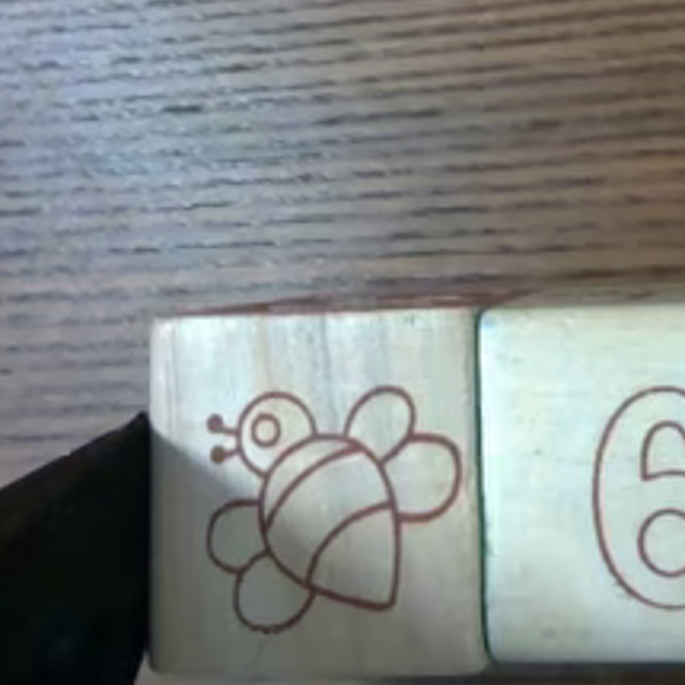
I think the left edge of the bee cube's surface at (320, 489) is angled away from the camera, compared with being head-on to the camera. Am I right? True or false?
True
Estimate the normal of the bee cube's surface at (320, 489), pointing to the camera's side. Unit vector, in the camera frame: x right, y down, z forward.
[-0.39, 0.00, -0.92]
